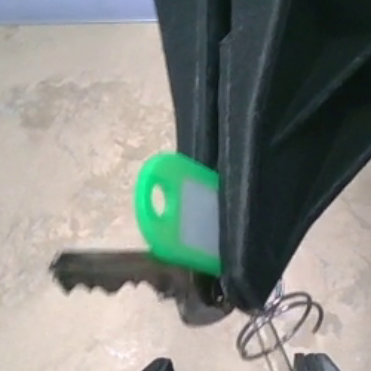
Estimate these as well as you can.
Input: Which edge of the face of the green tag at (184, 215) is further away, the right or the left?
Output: right
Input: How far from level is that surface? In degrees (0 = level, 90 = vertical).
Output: 70°
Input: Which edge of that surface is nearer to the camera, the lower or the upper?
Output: lower
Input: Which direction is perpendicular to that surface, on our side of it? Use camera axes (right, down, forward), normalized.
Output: (0.79, -0.13, -0.60)
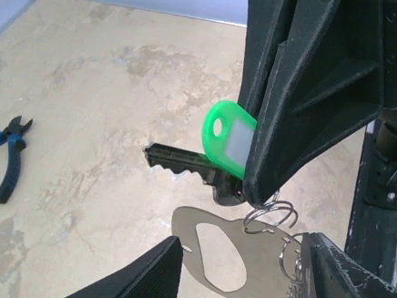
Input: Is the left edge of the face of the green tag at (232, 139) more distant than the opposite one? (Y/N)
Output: N
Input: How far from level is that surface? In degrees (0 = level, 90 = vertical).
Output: 69°
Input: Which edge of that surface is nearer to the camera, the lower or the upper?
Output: upper
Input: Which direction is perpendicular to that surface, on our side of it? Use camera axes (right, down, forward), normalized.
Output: (0.72, 0.12, -0.68)
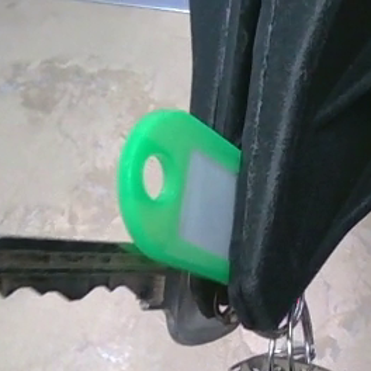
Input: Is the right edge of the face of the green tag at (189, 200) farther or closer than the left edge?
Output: farther
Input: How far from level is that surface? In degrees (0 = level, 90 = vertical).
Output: 70°
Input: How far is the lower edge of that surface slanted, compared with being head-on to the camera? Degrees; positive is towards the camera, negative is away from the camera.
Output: 0
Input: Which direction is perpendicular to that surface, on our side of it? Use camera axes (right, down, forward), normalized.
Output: (0.79, -0.01, -0.62)
